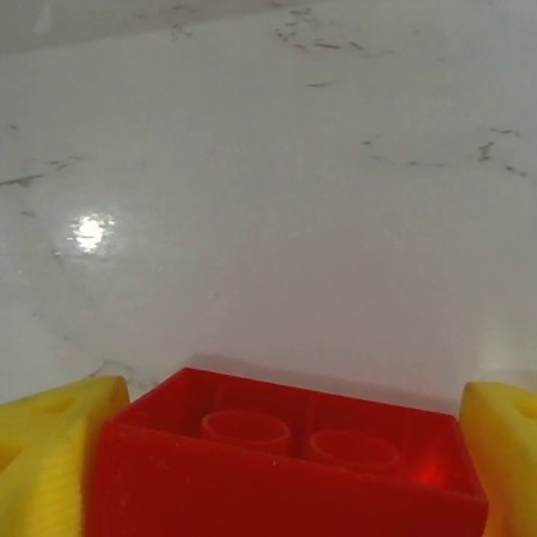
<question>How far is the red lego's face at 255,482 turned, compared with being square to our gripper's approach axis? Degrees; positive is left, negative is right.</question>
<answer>10</answer>
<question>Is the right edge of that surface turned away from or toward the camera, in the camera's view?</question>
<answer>Toward the camera.</answer>
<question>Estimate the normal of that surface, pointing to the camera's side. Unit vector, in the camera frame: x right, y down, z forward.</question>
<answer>x=-0.20, y=0.03, z=-0.98</answer>
